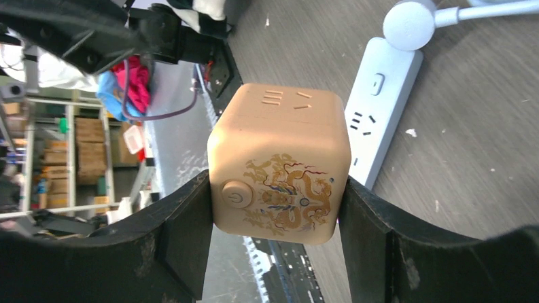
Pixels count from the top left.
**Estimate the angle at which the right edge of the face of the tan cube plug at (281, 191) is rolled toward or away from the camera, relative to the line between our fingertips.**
Toward by 5°.

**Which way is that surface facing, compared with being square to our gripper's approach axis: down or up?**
Up.

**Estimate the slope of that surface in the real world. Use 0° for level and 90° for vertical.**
53°.

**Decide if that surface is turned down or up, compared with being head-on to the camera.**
Down.

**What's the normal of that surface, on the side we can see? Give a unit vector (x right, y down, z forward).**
[-0.13, 0.49, -0.86]

